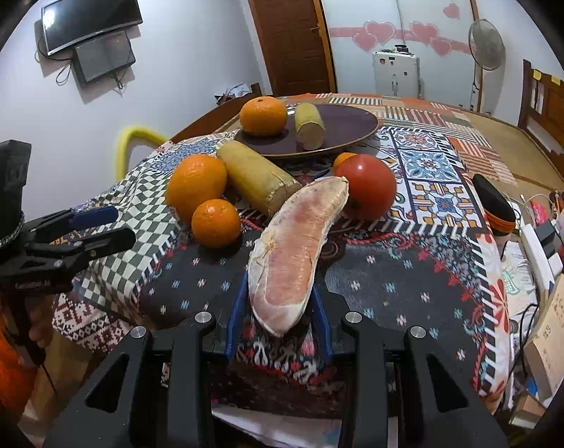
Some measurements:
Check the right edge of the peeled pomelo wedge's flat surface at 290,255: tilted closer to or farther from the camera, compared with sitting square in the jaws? Closer
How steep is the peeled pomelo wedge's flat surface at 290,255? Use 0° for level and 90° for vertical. 10°
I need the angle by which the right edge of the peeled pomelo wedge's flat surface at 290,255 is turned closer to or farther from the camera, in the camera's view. Closer by 14°
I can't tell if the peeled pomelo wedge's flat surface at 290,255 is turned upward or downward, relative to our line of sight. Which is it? Up
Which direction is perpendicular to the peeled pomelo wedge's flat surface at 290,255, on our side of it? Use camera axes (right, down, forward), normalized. x=-0.25, y=-0.57, z=-0.79
